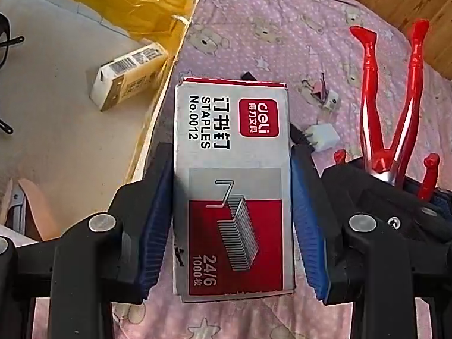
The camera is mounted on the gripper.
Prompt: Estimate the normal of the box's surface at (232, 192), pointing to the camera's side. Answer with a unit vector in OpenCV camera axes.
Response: (0.15, -0.12, -0.98)

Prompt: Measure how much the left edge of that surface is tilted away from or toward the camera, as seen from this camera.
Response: 9 degrees toward

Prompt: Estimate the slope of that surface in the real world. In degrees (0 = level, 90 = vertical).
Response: 28 degrees

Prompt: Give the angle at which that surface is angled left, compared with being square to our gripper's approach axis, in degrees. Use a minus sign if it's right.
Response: -11

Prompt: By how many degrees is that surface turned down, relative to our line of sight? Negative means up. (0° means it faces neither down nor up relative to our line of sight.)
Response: -3

